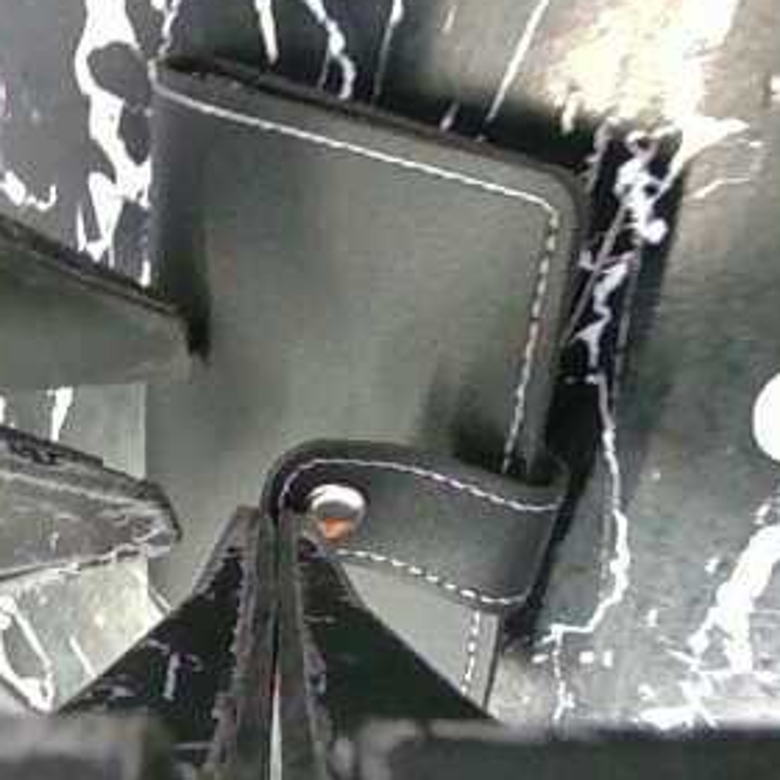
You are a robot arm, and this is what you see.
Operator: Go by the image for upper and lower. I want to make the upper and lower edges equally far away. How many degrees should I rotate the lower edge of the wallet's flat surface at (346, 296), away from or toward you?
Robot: Turn it 22 degrees toward me.
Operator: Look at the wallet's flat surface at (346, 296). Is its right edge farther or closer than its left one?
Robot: Closer.
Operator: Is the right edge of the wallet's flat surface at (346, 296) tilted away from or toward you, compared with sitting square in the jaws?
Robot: Toward me.
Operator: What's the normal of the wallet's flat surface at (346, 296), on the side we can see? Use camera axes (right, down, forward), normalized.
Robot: (-0.53, 0.37, -0.76)
